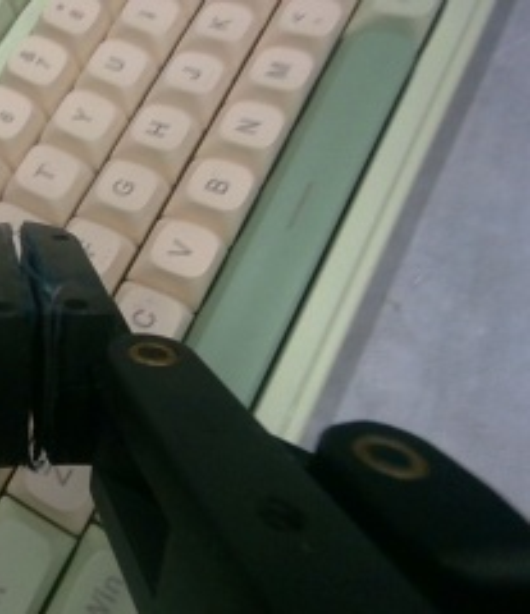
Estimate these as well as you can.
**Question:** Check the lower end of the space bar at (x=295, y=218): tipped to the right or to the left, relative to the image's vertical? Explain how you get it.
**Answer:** Ends: lower (x=212, y=388); upper (x=397, y=6)
Result: left

